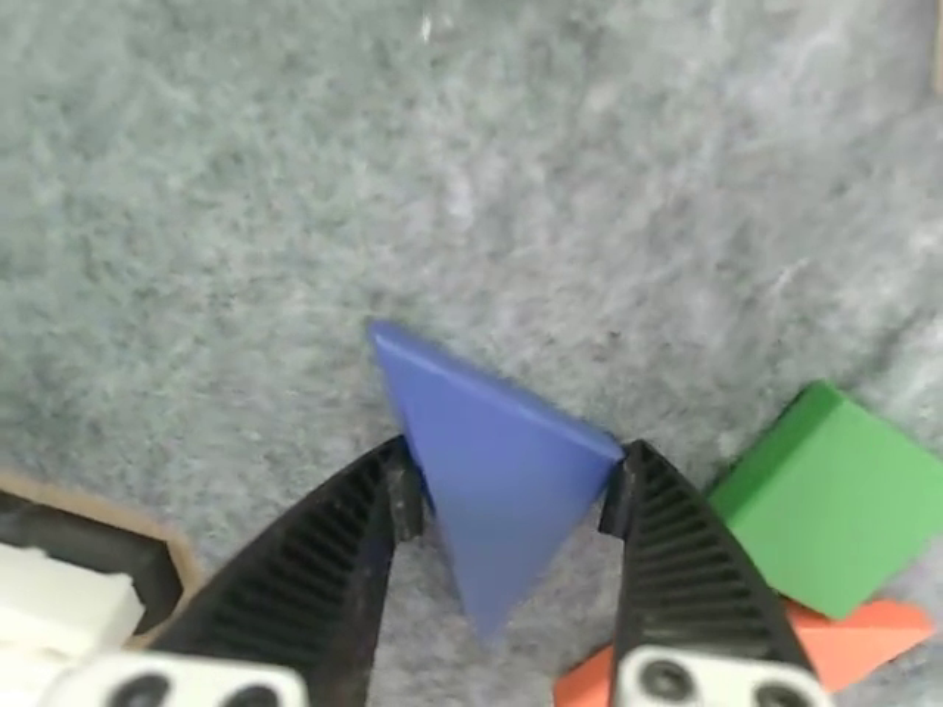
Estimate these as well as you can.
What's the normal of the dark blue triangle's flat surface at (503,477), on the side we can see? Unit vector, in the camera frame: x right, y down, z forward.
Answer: (0.03, 0.42, -0.91)
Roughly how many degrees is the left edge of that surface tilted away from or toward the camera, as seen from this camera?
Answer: 5 degrees toward.
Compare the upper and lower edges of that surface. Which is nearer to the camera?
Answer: Upper.
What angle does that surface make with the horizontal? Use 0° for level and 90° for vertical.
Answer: 1 degree.
